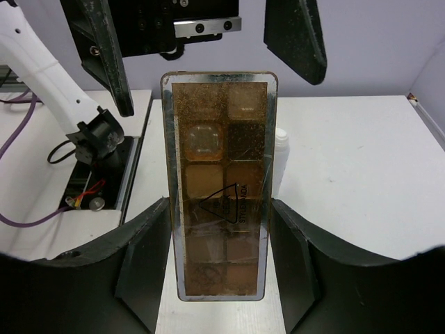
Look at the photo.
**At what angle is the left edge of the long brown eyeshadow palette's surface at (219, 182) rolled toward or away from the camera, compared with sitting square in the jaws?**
0 degrees

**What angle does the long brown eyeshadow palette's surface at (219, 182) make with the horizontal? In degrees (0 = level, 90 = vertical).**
57 degrees

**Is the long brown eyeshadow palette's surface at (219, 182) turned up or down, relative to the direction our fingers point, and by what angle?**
31 degrees up

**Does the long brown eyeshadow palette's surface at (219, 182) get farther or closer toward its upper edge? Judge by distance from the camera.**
closer

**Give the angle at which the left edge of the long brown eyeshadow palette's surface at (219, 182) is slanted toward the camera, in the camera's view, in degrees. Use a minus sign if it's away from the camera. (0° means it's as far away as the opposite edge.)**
-1

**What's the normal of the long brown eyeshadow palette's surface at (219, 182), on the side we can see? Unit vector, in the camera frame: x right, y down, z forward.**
[0.00, 0.31, -0.95]

